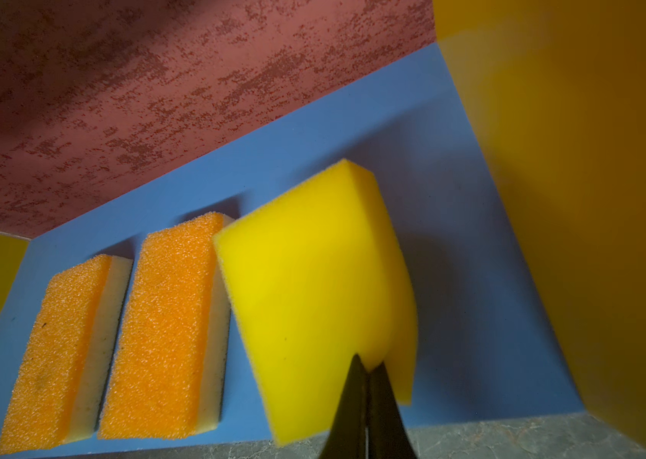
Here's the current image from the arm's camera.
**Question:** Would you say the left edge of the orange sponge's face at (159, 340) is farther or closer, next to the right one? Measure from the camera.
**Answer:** farther

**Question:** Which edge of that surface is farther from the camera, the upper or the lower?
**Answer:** upper

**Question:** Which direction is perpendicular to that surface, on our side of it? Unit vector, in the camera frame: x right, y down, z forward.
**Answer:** [-0.48, -0.32, -0.81]

